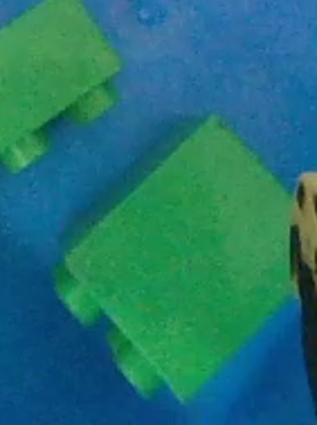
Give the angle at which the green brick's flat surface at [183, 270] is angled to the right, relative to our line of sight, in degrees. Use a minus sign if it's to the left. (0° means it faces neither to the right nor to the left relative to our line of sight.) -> 8
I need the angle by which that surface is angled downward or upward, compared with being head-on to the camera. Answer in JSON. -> {"direction": "down", "degrees": 3}
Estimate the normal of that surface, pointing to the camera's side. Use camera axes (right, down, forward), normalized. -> (0.12, 0.00, -0.99)
